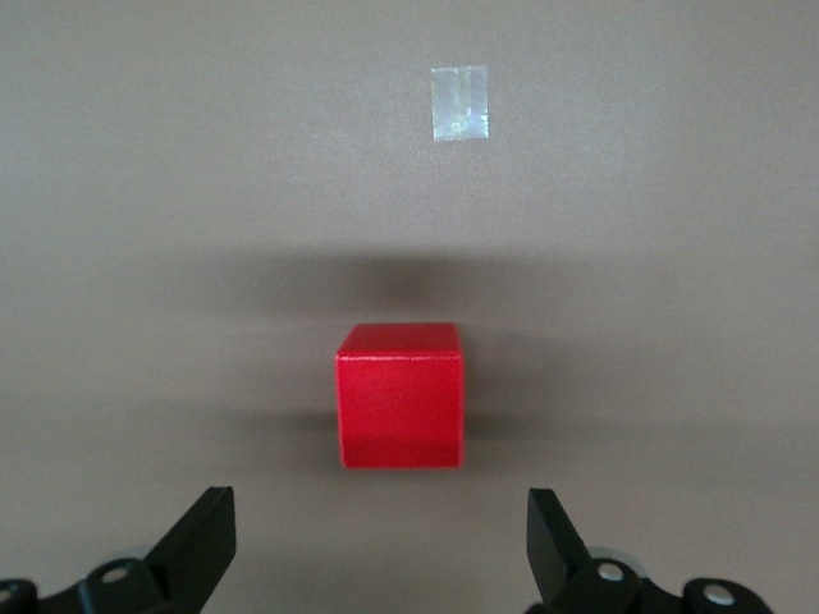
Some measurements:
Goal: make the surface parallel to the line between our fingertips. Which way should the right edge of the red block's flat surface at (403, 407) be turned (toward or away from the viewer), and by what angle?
Turn it 2 degrees away from the viewer.
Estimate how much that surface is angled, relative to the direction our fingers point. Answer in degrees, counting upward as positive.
-7
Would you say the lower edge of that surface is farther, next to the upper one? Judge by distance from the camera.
Yes.
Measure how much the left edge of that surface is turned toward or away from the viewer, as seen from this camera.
3 degrees away.
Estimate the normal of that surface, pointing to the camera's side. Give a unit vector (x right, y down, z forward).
x=-0.04, y=0.20, z=-0.98
